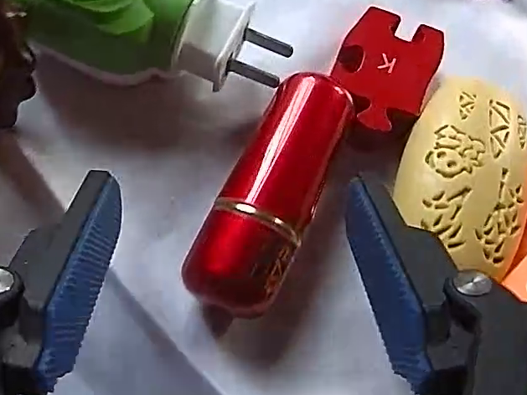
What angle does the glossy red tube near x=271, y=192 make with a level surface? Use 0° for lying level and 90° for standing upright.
2 degrees.
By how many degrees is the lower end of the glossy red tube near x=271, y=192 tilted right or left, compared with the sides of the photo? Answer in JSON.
{"direction": "left", "degrees": 24}
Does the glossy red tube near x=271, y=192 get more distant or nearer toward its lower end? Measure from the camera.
Nearer.
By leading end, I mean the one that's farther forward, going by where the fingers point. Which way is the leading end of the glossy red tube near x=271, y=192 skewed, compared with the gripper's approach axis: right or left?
Right.
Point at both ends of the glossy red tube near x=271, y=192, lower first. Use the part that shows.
x=217, y=307 and x=322, y=74
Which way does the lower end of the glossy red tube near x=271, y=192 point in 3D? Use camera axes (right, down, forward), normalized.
(-0.39, 0.86, -0.32)
